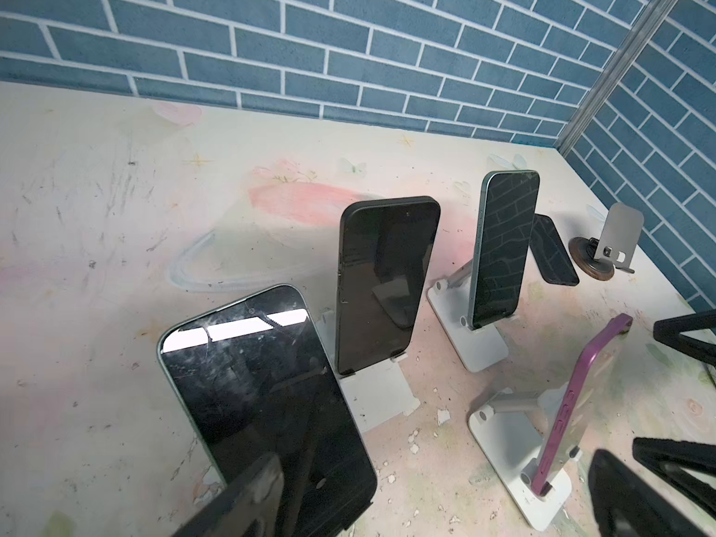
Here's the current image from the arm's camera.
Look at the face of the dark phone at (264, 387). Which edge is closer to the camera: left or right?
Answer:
The left edge
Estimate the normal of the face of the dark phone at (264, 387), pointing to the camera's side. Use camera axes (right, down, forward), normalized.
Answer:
[0.46, -0.14, -0.88]
